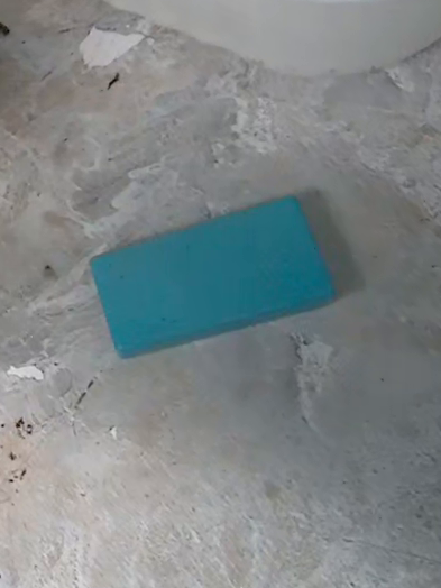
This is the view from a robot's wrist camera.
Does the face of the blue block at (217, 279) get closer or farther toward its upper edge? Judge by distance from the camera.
farther
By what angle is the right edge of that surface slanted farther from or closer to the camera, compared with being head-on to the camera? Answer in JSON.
{"direction": "farther", "degrees": 4}
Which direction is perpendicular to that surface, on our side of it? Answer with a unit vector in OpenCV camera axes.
(0.07, -0.24, -0.97)
